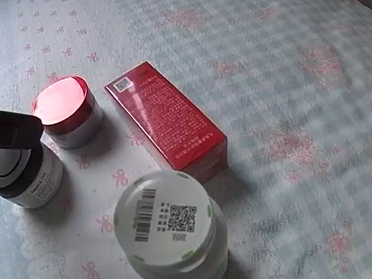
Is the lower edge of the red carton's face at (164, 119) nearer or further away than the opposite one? nearer
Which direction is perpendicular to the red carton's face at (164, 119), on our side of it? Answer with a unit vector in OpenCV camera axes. (-0.14, -0.53, -0.83)
